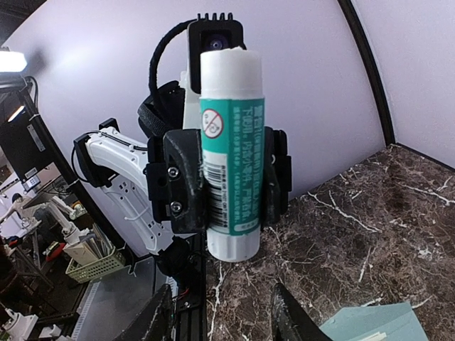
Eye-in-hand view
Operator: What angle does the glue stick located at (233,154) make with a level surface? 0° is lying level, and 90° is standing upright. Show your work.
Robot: Ends: upper (230,48); lower (235,261)
Axis, lower to upper (right, down, forward): x=-0.03, y=-0.94, z=-0.33
Up: x=-0.44, y=-0.83, z=-0.35
Result: 65°
